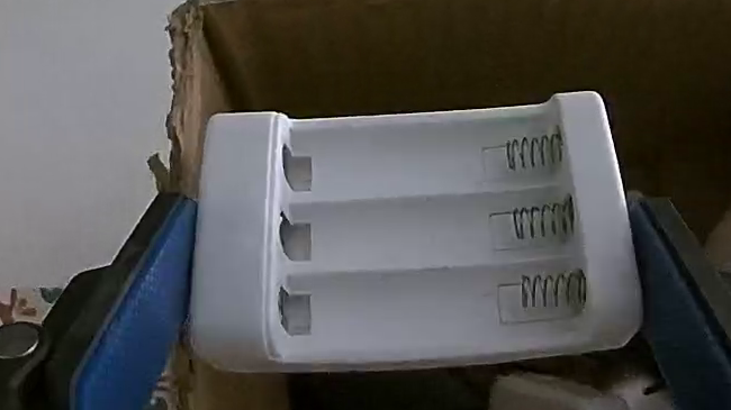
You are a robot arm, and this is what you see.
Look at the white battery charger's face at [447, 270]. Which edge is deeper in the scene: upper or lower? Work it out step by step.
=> Normal (right, down, forward): x=-0.18, y=-0.39, z=-0.90
Result: upper
